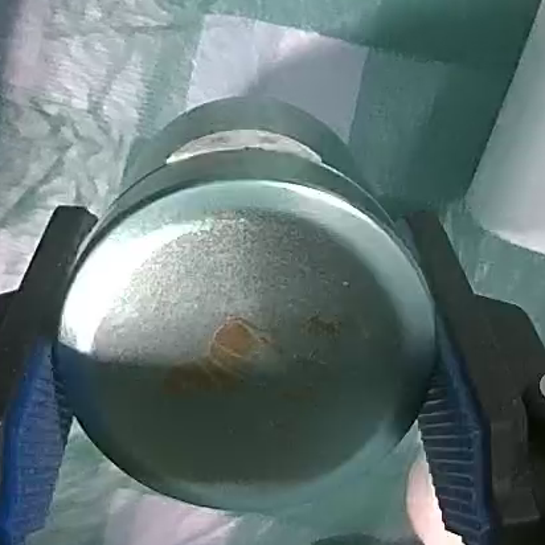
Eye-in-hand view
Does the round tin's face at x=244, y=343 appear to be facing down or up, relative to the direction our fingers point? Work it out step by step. Normal (right, down, forward): x=0.02, y=0.33, z=-0.94
Fingers: x=-0.03, y=-0.53, z=0.85
Result: Up
